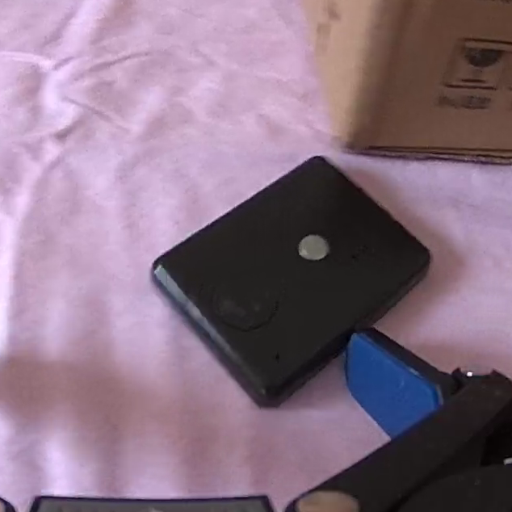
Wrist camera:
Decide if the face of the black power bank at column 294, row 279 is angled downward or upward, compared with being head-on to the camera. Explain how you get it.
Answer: Normal (right, down, forward): x=0.12, y=-0.49, z=-0.86
Result: up
